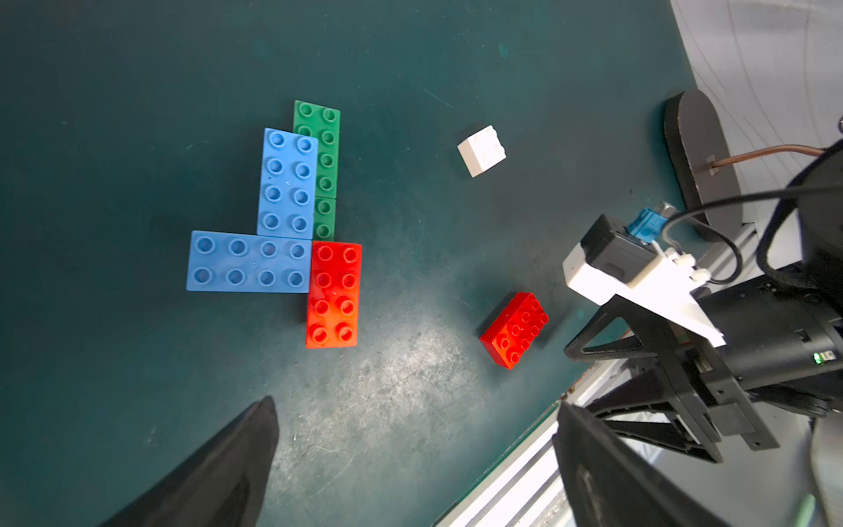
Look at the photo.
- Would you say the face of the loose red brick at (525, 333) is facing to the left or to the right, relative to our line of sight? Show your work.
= Normal (right, down, forward): (0.31, -0.12, -0.94)
Result: Right
